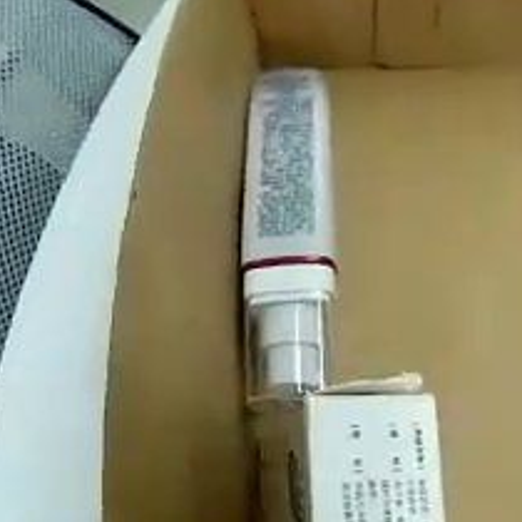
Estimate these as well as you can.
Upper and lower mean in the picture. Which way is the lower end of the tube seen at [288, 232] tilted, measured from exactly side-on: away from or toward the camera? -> Toward.
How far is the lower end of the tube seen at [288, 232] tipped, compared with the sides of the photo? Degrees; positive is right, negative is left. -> -2
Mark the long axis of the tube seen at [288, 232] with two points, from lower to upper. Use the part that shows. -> [284, 396] and [298, 70]
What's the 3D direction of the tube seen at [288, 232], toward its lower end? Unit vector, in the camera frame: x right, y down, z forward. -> [-0.04, 0.93, -0.37]
